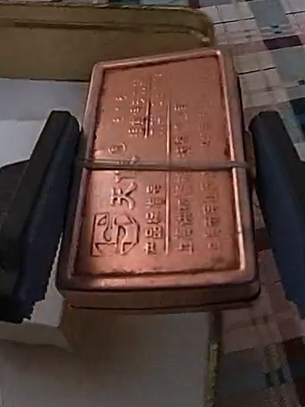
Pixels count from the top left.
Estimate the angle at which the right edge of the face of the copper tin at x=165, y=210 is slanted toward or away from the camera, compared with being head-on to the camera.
Toward the camera by 5 deg.
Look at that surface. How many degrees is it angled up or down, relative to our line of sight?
Up by 29 deg.
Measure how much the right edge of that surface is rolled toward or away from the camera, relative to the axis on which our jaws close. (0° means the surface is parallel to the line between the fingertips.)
Toward the camera by 5 deg.
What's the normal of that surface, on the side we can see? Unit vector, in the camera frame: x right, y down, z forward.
x=-0.10, y=-0.50, z=-0.86
